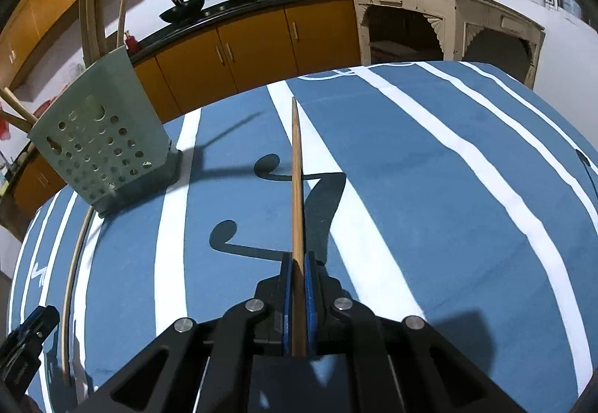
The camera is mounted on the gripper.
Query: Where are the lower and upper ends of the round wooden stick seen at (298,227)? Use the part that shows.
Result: (300,356) and (296,96)
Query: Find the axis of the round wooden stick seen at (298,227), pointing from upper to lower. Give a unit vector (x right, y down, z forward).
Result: (0.02, 0.78, -0.62)
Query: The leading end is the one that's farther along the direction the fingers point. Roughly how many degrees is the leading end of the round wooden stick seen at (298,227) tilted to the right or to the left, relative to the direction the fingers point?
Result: To the left by 1 degree
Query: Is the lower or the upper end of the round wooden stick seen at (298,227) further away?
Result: The upper end
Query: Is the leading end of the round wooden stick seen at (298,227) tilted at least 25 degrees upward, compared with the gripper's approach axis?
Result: Yes
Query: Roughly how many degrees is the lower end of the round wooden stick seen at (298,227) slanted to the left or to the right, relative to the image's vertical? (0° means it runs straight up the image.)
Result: To the right by 1 degree
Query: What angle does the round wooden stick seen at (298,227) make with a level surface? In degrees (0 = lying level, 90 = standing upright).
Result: 0 degrees
